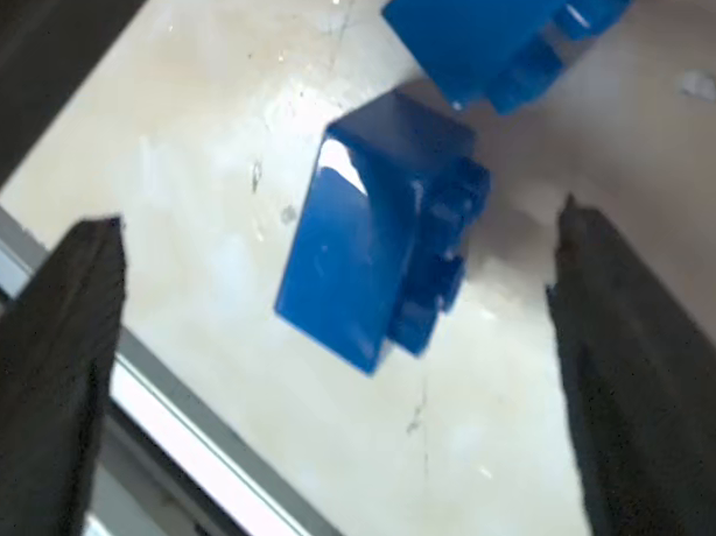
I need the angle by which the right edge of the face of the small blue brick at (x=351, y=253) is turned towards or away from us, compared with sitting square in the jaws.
23° towards us.
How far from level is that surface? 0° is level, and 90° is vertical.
2°.
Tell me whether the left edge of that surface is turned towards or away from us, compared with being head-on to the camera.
Away from us.
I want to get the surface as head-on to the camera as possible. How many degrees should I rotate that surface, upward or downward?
Turn it 20° upward.
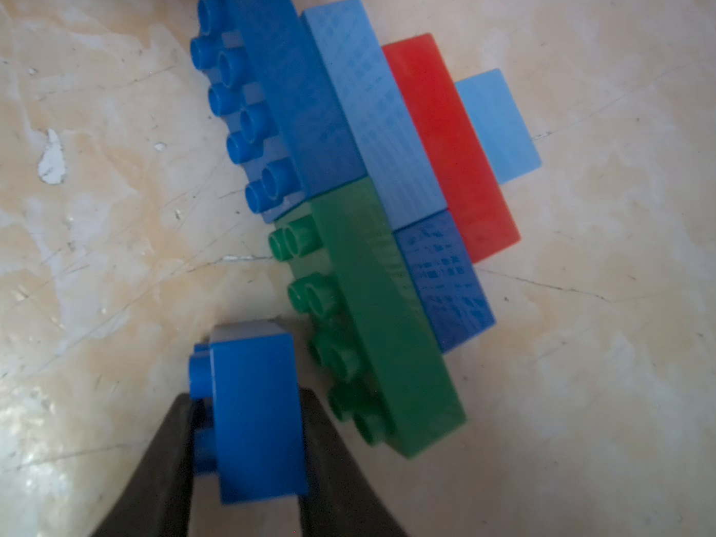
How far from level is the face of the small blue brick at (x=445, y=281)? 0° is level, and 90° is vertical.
2°.
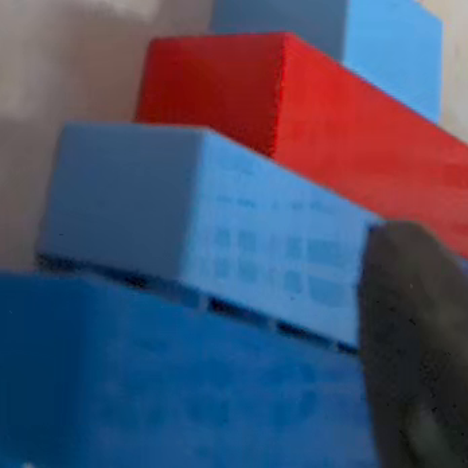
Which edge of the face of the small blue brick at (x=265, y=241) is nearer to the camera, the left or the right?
The left edge.
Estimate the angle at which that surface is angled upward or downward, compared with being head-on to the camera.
8° downward.
